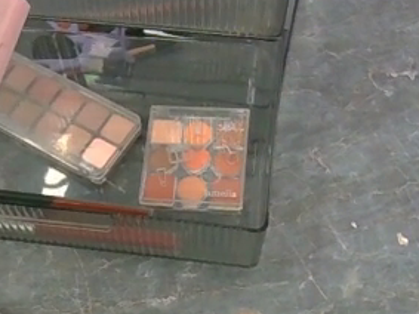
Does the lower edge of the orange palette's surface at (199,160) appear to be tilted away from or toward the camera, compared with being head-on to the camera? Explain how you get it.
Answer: Normal (right, down, forward): (-0.04, -0.56, -0.83)
Result: Toward.
